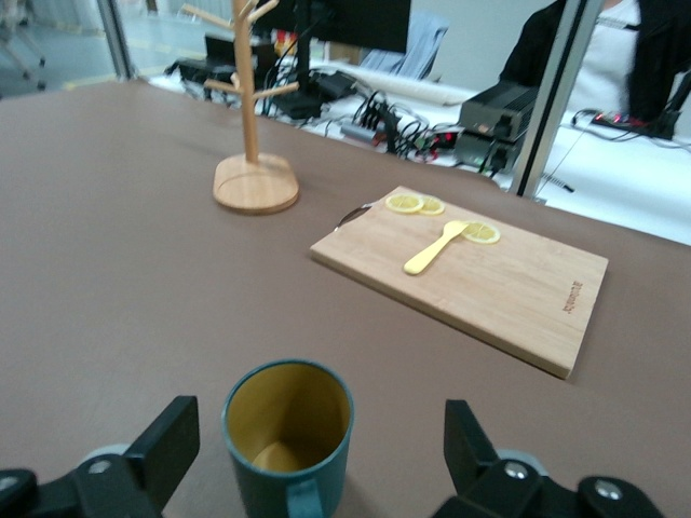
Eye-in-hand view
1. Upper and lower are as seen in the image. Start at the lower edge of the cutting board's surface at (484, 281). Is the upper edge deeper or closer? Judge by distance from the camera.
Deeper
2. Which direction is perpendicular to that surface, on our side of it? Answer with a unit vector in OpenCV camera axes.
(0.05, -0.81, -0.59)
